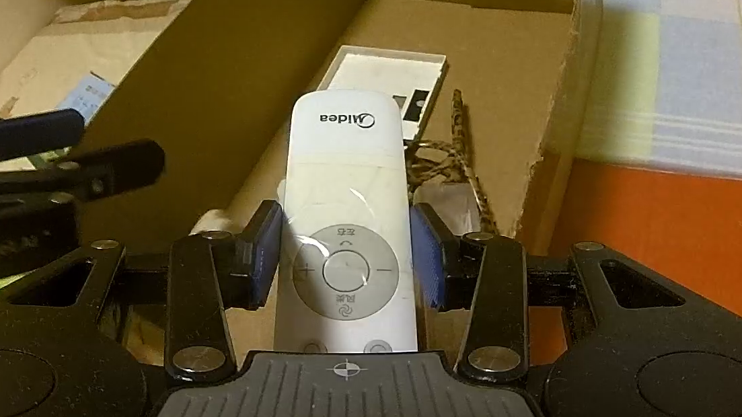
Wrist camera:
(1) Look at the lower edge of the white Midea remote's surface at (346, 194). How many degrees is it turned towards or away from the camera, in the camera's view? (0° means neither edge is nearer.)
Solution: 32 degrees towards
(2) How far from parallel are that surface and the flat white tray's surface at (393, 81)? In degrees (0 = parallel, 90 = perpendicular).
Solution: 17 degrees
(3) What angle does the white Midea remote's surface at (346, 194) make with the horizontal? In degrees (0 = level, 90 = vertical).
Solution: 17 degrees
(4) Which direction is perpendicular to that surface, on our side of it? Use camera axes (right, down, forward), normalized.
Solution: x=0.03, y=-0.50, z=-0.86
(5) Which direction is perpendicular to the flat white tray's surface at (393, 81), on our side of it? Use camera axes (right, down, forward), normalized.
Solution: x=-0.26, y=-0.48, z=-0.84
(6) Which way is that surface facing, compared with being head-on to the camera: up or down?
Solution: up
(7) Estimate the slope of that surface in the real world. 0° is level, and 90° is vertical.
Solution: 1 degree
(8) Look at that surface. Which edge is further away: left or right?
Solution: left
